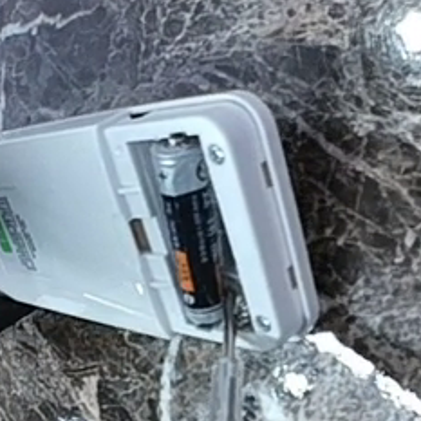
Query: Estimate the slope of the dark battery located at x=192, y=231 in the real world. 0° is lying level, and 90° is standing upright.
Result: 18°
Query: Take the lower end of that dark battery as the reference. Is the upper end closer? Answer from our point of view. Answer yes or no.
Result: yes
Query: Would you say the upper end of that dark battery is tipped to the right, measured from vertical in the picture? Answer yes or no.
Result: no
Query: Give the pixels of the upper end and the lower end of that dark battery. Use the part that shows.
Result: x=178, y=135 and x=207, y=327
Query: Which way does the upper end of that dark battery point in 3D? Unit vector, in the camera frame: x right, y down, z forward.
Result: (-0.13, -0.93, -0.34)
